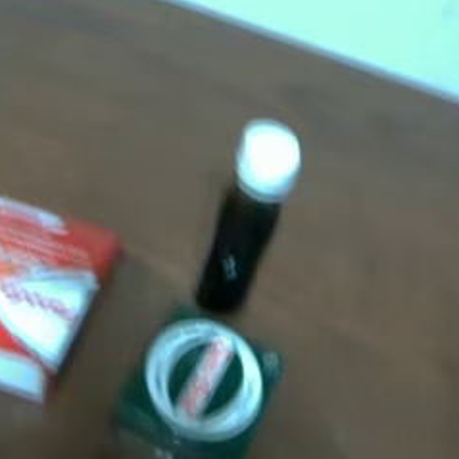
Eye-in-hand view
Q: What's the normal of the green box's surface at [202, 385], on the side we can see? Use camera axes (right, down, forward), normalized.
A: (0.20, -0.66, -0.72)
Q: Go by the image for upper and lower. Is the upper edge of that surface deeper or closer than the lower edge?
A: deeper
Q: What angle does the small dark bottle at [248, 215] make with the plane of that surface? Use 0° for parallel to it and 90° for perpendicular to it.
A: 77°
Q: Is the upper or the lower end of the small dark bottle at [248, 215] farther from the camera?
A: the lower end
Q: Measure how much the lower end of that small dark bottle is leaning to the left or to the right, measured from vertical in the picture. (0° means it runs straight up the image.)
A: to the left by 19°
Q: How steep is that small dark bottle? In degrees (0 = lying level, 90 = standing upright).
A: 79°
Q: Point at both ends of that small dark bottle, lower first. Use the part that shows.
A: [214, 312] and [280, 123]
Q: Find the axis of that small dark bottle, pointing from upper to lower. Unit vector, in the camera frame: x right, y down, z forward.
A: (-0.27, 0.79, 0.55)
